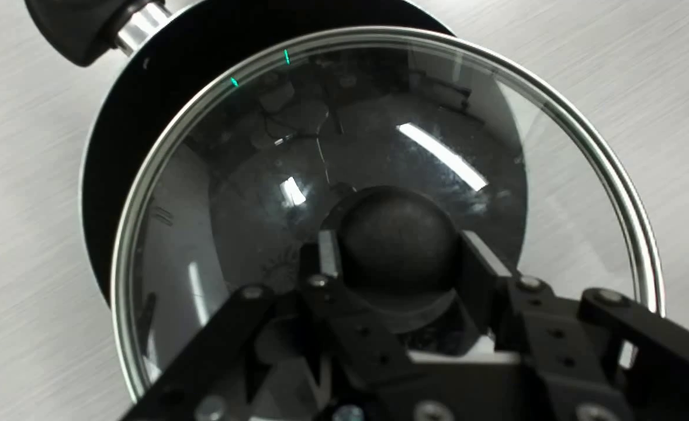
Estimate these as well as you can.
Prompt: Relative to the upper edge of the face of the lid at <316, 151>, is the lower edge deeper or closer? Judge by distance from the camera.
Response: closer

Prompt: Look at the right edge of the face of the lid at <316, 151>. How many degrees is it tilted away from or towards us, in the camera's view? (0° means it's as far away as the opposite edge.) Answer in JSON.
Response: {"direction": "away", "degrees": 2}

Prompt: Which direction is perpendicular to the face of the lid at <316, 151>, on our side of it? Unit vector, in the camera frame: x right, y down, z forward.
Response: (0.09, -0.10, -0.99)

